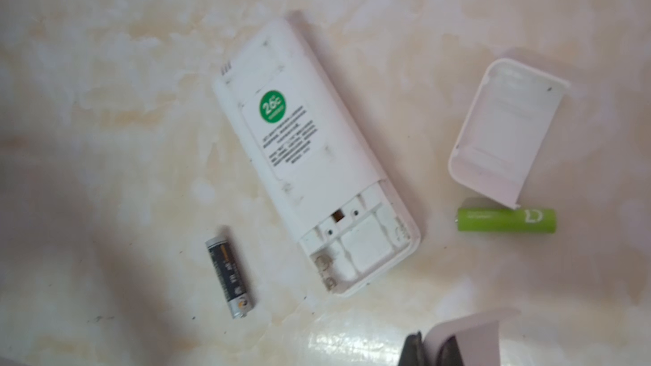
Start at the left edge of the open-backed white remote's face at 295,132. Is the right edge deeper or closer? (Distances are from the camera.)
closer
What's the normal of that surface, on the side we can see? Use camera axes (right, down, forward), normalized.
x=-0.50, y=0.00, z=-0.86
